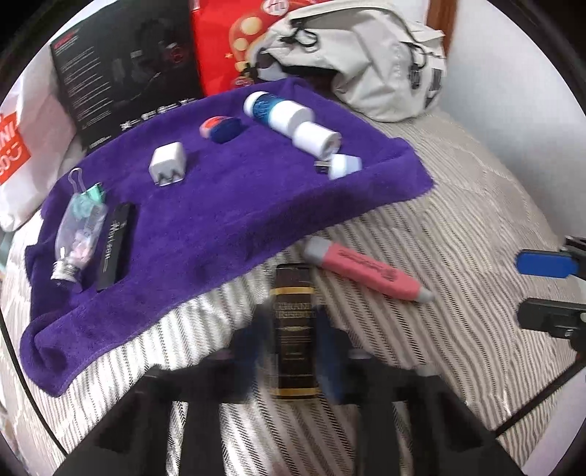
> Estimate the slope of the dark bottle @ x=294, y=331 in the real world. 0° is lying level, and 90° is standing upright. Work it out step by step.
Ends: upper x=292, y=262; lower x=296, y=399
Axis, lower to upper (right, down, forward): [-0.03, -0.87, 0.50]
Up: [0.04, -0.55, -0.84]
Result: 3°
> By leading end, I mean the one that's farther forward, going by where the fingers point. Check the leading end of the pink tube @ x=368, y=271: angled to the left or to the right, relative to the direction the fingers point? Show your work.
Ends: left x=303, y=243; right x=432, y=300
Axis, right to left (right, down, forward): [-0.90, -0.38, 0.19]
Fingers: [-0.03, -0.20, 0.98]
Result: to the left
